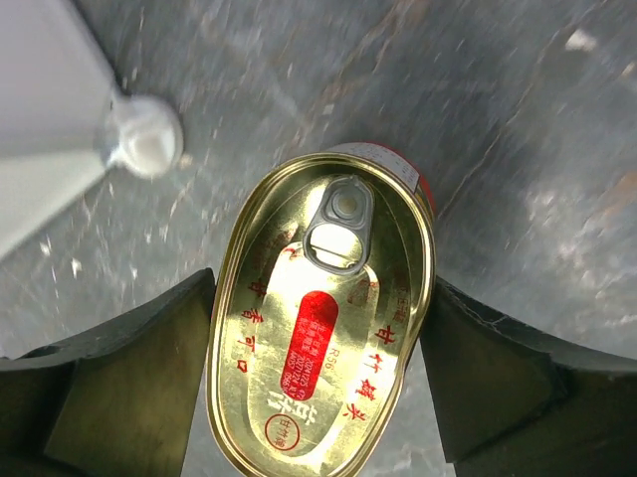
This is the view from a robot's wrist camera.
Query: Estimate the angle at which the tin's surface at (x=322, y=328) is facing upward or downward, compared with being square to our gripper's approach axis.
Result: 43° upward
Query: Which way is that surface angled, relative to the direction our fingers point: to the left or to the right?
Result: to the left
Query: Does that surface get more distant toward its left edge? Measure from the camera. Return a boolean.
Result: true
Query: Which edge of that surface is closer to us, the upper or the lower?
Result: the upper edge
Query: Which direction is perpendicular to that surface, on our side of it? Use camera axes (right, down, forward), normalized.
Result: (-0.24, 0.13, -0.96)
